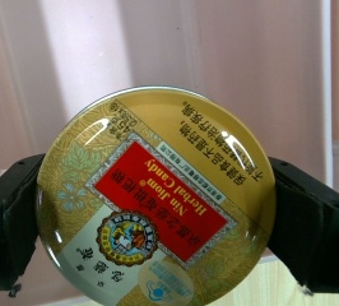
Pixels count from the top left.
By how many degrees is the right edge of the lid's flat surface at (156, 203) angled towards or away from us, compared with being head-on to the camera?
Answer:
5 deg away
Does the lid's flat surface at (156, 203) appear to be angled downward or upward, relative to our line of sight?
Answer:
Down
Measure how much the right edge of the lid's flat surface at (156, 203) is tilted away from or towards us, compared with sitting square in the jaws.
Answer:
2 deg towards
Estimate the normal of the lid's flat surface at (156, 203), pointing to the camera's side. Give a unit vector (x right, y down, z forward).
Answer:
[0.13, 0.17, -0.98]
